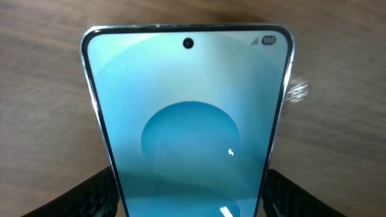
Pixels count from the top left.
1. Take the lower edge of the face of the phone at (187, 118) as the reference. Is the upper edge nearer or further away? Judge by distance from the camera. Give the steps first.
Normal (right, down, forward): (0.05, 0.39, -0.92)
Result: nearer
